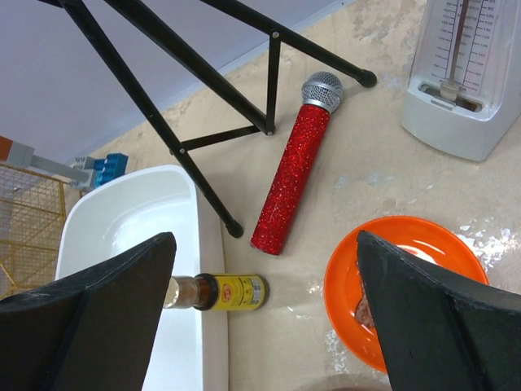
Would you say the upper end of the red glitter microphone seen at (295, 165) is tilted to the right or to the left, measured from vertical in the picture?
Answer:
right
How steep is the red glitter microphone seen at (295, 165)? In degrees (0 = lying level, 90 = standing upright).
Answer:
2 degrees
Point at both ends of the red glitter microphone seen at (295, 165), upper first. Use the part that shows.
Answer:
(330, 73) and (263, 251)
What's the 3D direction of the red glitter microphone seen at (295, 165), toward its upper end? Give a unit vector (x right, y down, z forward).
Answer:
[0.35, -0.93, 0.03]
